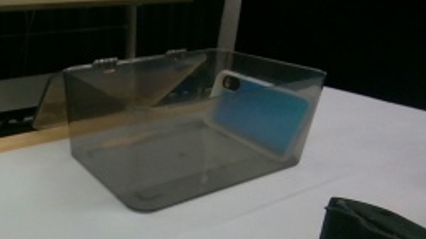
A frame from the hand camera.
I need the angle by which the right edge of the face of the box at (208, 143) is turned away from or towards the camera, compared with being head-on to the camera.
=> away by 44 degrees
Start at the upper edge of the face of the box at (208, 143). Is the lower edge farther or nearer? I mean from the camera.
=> farther
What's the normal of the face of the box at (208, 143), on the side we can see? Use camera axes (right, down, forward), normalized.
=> (0.66, 0.33, -0.68)
